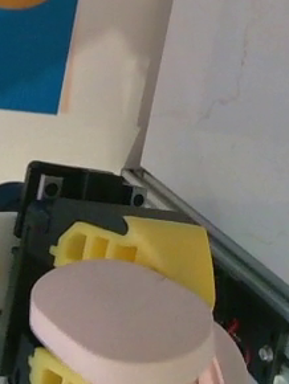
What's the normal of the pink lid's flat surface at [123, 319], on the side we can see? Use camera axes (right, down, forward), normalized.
[0.02, -0.92, -0.38]
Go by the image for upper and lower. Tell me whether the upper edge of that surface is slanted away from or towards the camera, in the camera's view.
Away from the camera
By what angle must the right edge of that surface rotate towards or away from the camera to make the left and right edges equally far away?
Turn it 1° towards the camera
